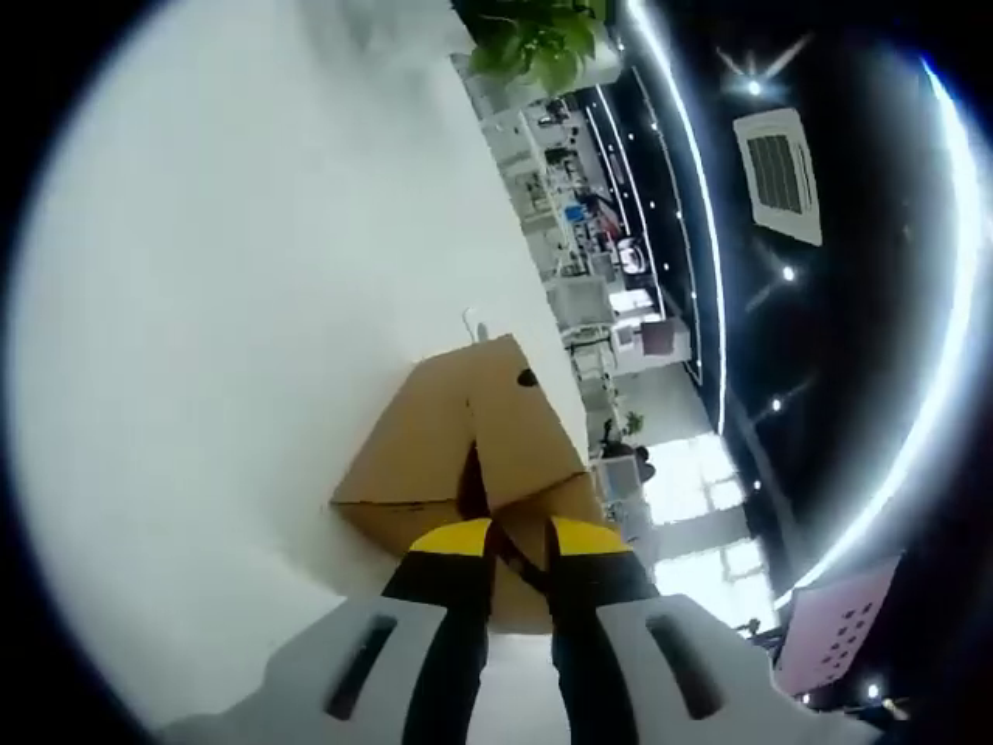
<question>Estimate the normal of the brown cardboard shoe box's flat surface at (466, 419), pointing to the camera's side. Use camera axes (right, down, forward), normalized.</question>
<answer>(-0.42, -0.79, -0.44)</answer>
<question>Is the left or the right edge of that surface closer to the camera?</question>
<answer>the right edge</answer>
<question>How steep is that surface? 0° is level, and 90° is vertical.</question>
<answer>87°</answer>
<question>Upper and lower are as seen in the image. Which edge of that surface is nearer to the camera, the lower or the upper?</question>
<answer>the lower edge</answer>
